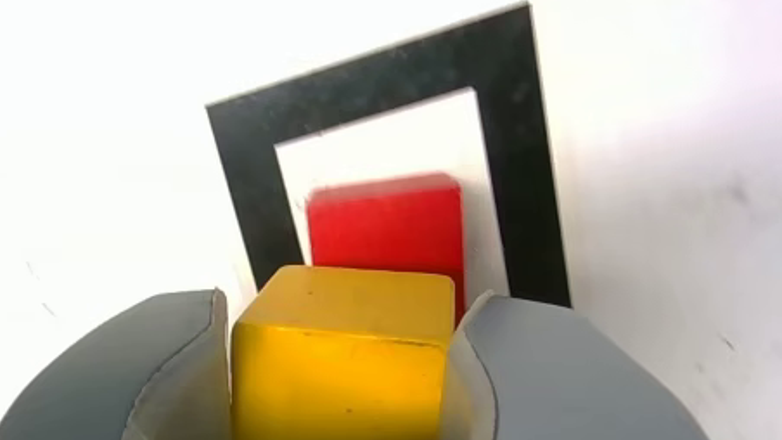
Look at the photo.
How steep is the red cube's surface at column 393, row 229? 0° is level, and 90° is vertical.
5°.
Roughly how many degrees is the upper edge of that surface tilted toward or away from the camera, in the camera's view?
5° toward the camera.
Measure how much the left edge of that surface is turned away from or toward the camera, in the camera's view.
5° toward the camera.
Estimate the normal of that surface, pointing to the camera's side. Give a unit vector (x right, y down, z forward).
x=0.08, y=0.07, z=-0.99
